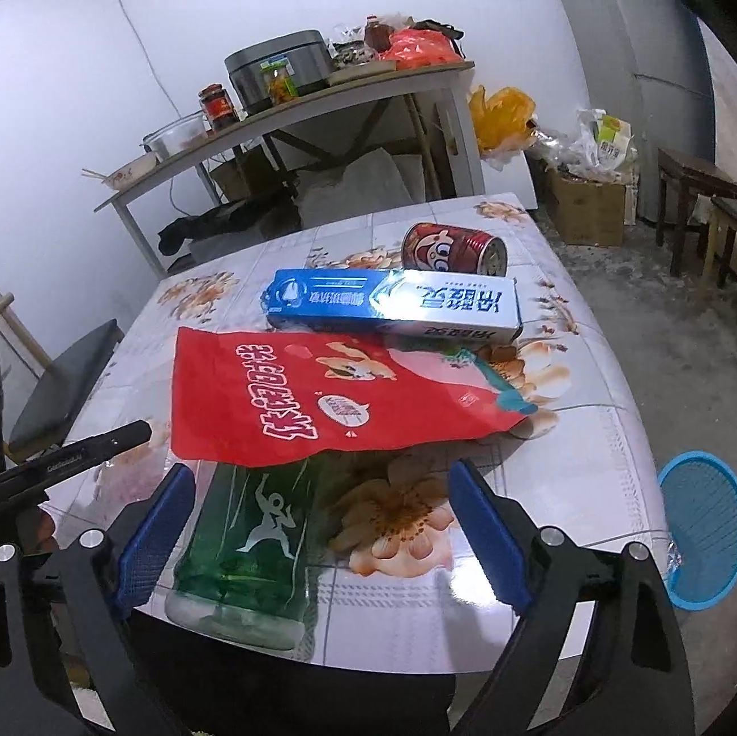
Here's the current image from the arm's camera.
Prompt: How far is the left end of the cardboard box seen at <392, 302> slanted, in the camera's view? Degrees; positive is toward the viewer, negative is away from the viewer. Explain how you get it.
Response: Ends: left <262, 299>; right <521, 312>
Axis, right to left (right, down, forward): x=-0.98, y=-0.08, z=0.18
Result: -8

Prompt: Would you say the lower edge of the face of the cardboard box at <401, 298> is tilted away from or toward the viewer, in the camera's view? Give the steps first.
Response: Normal (right, down, forward): x=-0.14, y=-0.37, z=-0.92
Result: Toward

